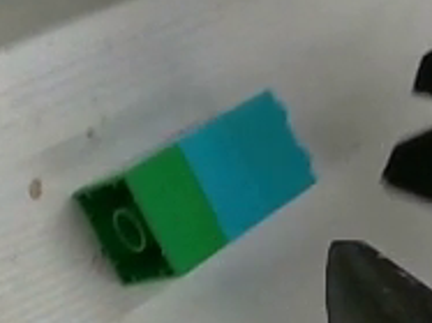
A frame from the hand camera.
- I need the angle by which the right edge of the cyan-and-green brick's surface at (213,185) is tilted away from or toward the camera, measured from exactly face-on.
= Away from the camera by 34°.
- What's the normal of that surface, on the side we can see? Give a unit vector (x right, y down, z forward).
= (0.55, -0.19, -0.81)
